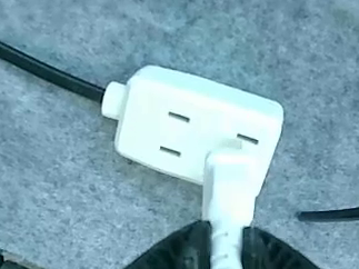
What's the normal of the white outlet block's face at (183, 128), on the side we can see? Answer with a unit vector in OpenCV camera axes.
(-0.20, 0.39, -0.90)
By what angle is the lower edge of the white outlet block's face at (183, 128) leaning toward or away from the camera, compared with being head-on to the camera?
away by 23 degrees
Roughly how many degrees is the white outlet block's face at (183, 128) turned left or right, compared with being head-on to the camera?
left by 12 degrees
